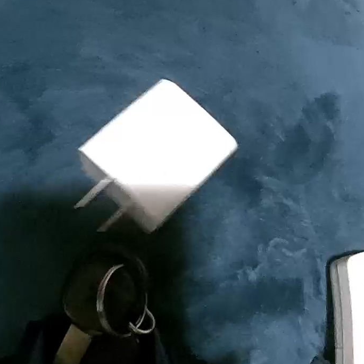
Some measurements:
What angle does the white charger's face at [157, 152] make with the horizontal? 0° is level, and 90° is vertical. 7 degrees.
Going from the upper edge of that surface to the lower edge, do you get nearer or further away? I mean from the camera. Nearer.
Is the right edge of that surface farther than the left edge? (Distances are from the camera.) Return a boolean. True
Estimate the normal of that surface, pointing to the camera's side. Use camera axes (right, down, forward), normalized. x=0.21, y=-0.28, z=-0.94
